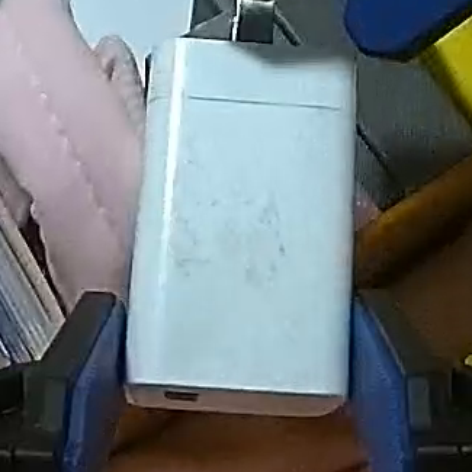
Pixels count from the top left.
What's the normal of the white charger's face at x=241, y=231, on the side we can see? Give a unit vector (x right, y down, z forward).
x=0.10, y=-0.33, z=-0.94
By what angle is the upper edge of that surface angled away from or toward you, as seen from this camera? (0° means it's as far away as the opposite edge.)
away by 19°
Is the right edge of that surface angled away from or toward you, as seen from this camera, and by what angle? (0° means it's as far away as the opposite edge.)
away by 6°
